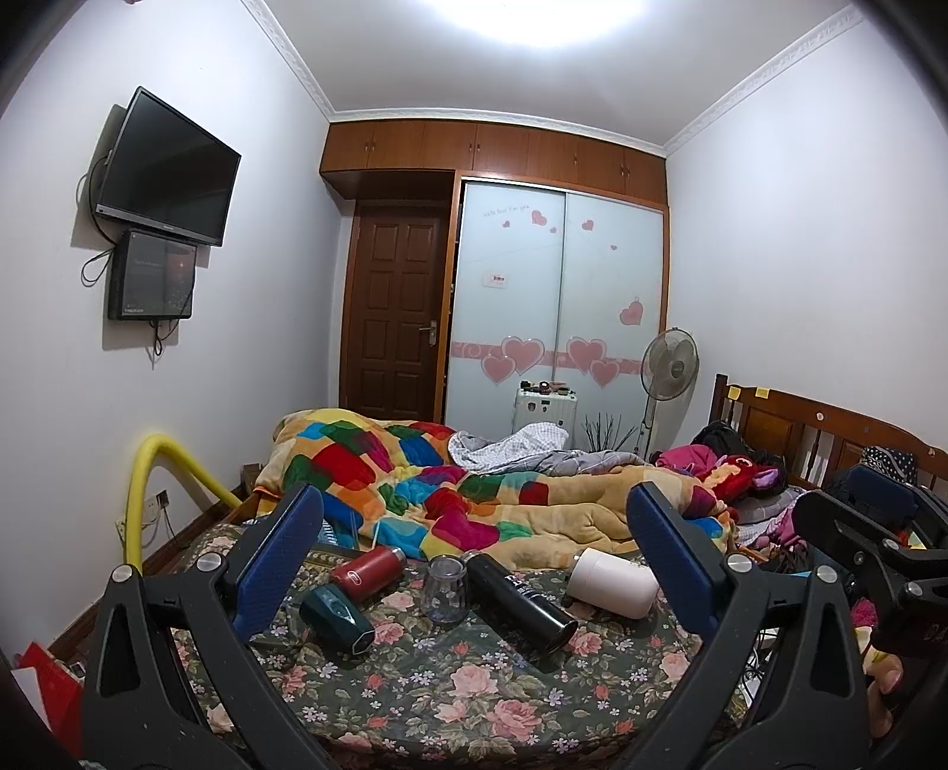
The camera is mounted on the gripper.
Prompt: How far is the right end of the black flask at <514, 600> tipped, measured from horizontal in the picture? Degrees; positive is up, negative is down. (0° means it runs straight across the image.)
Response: -40

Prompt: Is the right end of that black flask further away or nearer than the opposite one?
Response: nearer

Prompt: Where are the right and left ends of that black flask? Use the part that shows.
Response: <567, 642> and <463, 555>

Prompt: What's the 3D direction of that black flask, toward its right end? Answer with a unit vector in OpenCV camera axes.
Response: x=0.58, y=0.21, z=-0.79

